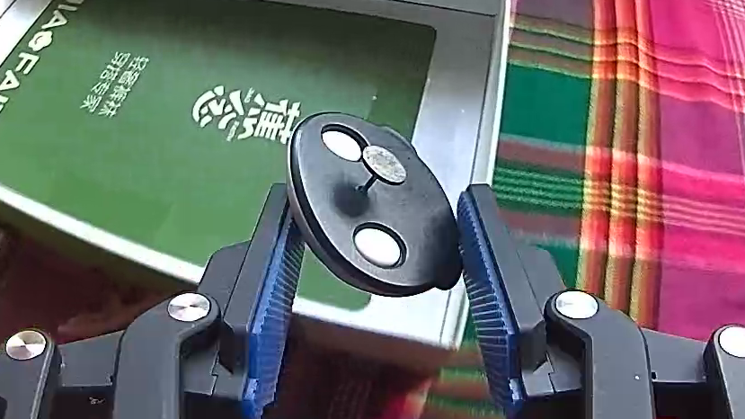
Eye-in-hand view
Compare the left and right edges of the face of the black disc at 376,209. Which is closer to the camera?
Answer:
The left edge
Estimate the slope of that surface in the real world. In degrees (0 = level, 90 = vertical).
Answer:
29°
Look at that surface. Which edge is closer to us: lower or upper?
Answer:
The lower edge
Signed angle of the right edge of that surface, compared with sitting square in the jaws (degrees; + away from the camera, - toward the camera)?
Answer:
26
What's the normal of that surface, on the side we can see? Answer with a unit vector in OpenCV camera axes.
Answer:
x=0.43, y=-0.58, z=-0.69
